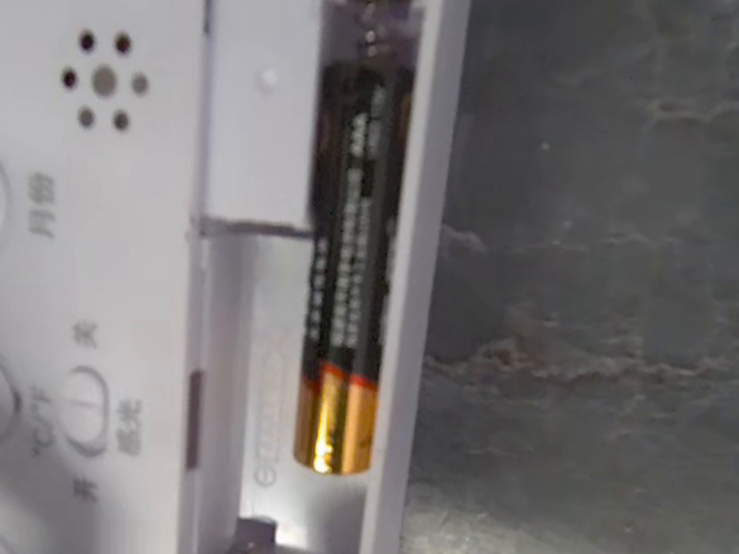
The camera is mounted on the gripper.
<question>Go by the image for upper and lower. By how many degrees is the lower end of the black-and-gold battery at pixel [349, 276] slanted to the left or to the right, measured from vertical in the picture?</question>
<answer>Left by 5°</answer>
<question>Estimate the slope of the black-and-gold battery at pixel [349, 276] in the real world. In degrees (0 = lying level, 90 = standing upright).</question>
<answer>2°</answer>
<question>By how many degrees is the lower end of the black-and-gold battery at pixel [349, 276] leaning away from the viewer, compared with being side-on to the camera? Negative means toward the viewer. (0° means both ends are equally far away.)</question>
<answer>5</answer>
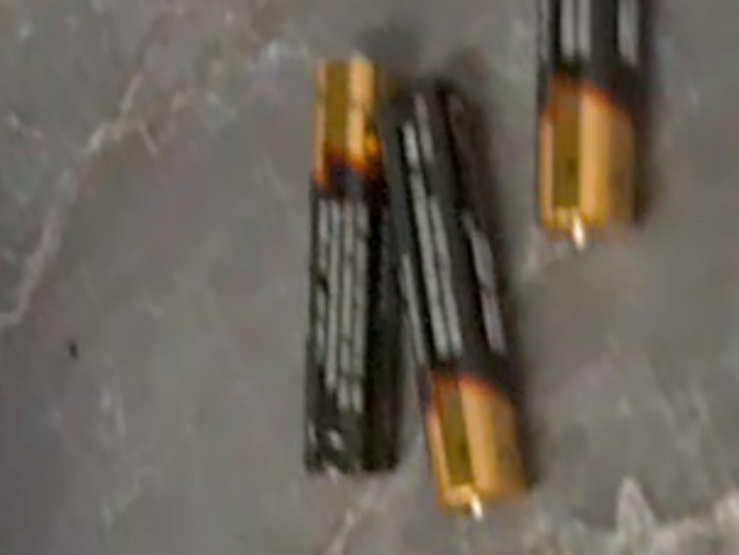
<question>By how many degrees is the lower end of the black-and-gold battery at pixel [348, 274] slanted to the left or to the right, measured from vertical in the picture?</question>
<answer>0°</answer>
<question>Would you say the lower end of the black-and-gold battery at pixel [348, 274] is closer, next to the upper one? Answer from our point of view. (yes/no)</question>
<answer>Yes</answer>
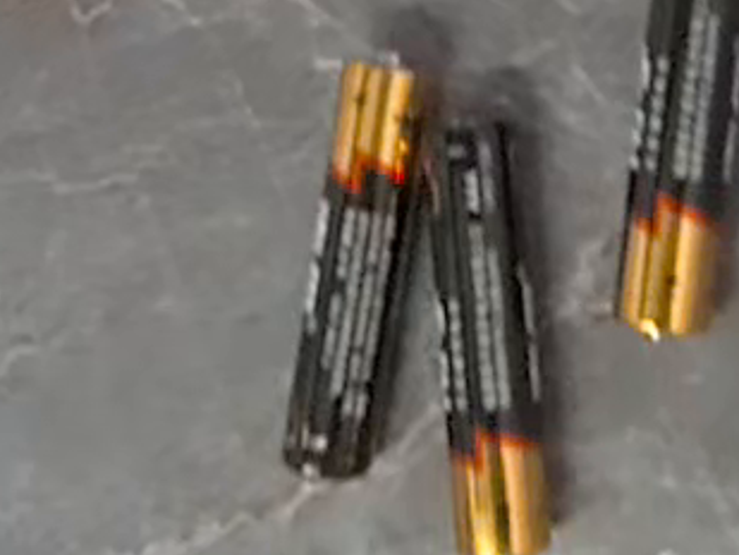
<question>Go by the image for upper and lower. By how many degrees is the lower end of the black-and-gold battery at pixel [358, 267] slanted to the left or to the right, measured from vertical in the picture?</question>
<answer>Left by 8°</answer>
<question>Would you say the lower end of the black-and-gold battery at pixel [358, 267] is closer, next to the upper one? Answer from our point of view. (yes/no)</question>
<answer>No</answer>
